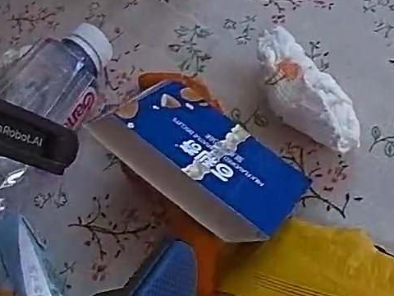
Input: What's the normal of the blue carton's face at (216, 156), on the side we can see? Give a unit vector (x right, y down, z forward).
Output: x=0.33, y=-0.72, z=-0.61
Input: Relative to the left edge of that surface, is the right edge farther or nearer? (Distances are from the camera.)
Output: Farther.
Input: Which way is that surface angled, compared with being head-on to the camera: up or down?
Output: Up.
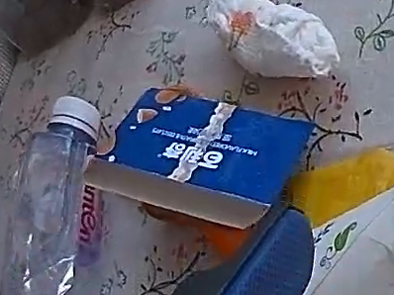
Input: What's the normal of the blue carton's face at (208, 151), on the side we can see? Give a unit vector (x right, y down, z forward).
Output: x=-0.19, y=-0.76, z=-0.62
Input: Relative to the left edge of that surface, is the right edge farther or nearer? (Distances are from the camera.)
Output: Nearer.
